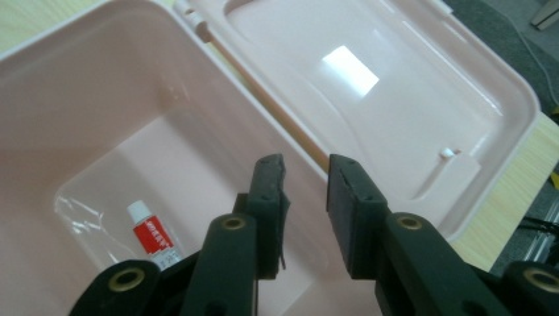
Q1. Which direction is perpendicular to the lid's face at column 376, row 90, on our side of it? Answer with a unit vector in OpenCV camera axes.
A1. [0.14, -0.29, -0.95]

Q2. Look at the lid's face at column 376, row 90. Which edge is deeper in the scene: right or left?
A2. right

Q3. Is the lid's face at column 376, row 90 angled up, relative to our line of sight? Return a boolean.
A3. true

